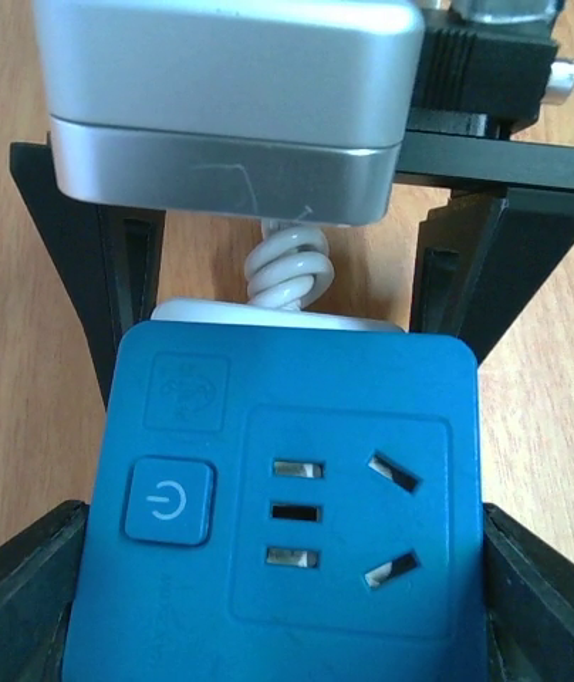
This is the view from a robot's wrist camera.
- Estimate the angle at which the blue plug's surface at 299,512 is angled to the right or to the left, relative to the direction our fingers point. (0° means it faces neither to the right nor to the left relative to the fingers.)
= 3 degrees to the left.
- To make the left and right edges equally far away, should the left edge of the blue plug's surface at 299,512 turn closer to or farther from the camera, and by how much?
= 0 degrees.
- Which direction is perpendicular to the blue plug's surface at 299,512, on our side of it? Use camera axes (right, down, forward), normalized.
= (-0.02, -0.31, -0.95)
